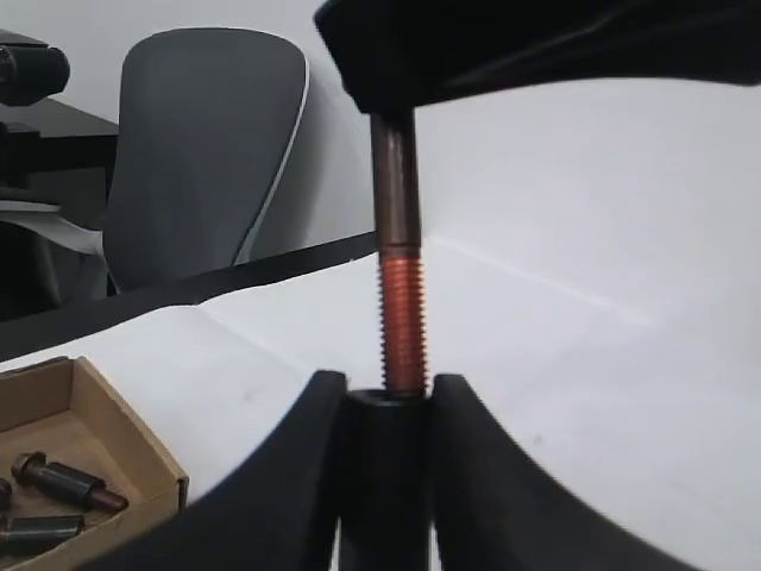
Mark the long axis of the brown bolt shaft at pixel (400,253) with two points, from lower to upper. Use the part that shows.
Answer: (408,395) and (392,111)
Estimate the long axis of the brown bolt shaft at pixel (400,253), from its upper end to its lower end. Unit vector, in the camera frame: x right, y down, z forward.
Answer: (0.05, 1.00, -0.08)
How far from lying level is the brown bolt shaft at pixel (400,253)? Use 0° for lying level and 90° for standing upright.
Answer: 60°
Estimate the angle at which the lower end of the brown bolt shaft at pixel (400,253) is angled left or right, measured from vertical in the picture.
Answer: right by 3°
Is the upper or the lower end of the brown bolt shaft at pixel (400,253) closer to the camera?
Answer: lower
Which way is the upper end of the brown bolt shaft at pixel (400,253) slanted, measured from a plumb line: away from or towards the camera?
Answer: away
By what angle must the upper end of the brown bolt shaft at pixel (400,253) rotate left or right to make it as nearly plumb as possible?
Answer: turn it right by 12°
